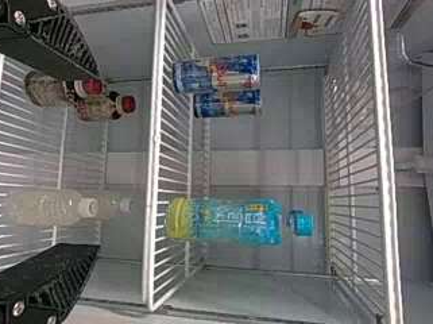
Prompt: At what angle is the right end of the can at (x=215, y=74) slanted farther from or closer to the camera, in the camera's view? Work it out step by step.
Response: Ends: right (x=259, y=70); left (x=173, y=78)
Axis, left to right (right, down, forward): [0.98, -0.02, -0.21]
Result: 11 deg closer

